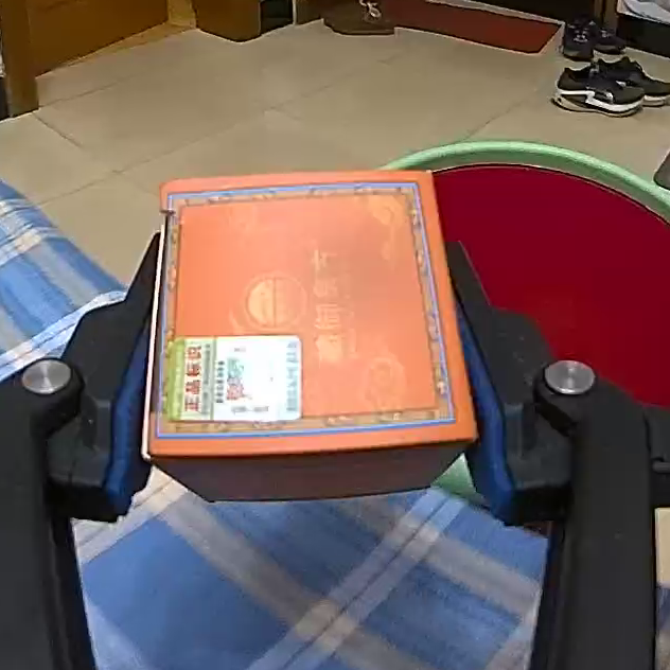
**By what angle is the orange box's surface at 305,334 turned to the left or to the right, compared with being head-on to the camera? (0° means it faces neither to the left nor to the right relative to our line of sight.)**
To the left by 2 degrees

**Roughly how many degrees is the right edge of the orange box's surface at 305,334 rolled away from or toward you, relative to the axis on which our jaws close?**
Toward me by 3 degrees

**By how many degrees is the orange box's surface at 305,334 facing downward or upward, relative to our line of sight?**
Upward by 23 degrees

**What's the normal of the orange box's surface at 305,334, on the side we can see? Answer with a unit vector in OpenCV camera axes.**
(0.00, -0.38, -0.92)

